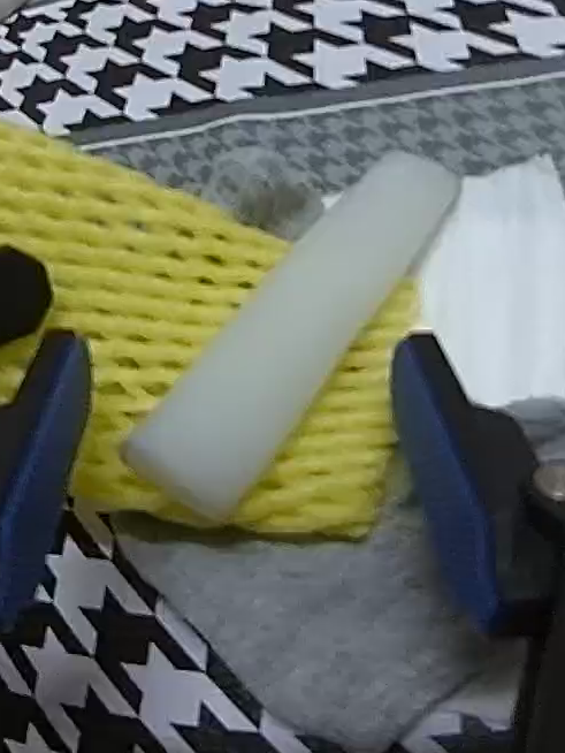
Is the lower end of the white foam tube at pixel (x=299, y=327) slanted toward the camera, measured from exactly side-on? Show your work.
Ends: lower (x=164, y=495); upper (x=426, y=153)
Axis, upper to lower (right, down, forward): [-0.50, 0.67, -0.55]
Result: Yes.
